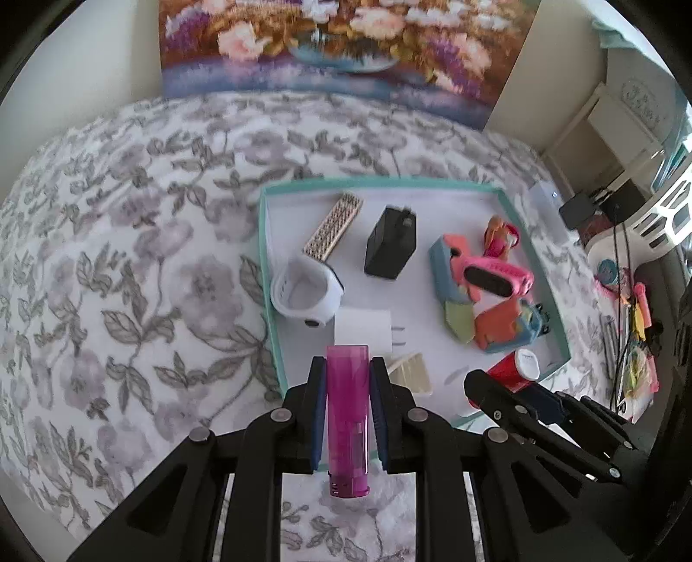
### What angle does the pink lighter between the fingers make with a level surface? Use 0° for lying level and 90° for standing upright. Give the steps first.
Ends: upper (345, 345); lower (350, 498)
Axis, lower to upper (right, down, forward): (-0.03, -0.97, 0.23)
Up: (0.18, -0.39, -0.90)
Result: 10 deg

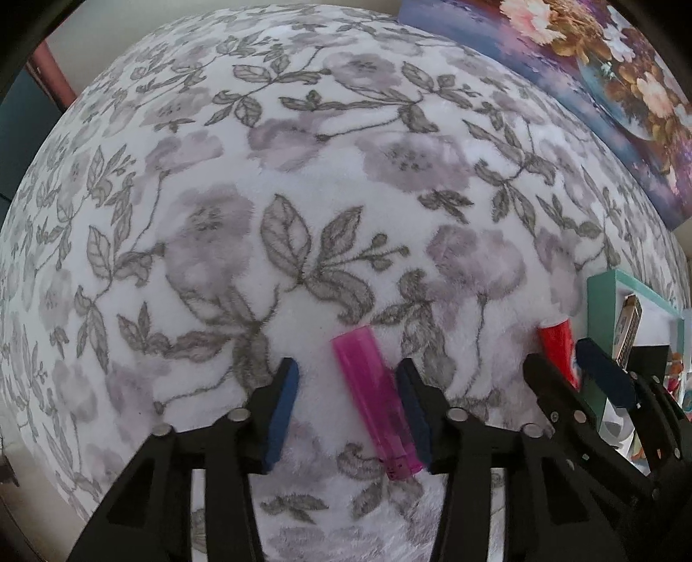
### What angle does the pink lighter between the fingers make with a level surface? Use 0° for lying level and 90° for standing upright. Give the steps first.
Ends: upper (351, 331); lower (406, 478)
Axis, lower to upper (right, down, forward): (-0.34, -0.90, 0.28)
Up: (0.06, -0.22, -0.97)
Result: 5 deg

